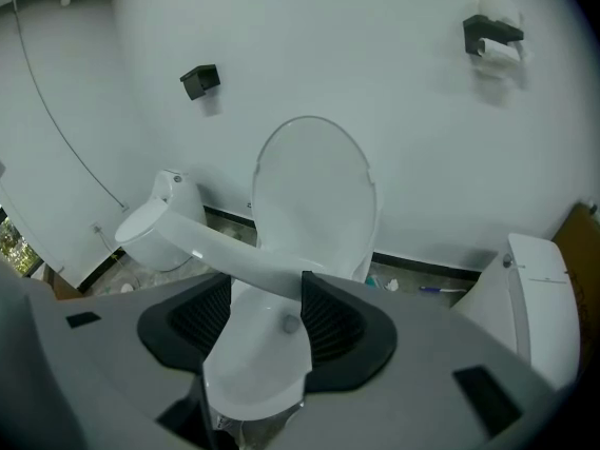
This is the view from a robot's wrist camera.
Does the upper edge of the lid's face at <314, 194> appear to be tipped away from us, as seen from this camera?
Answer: Nope.
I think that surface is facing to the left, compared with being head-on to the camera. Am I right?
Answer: Yep.
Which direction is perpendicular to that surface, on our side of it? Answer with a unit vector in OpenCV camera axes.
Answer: (-0.38, 0.51, -0.77)
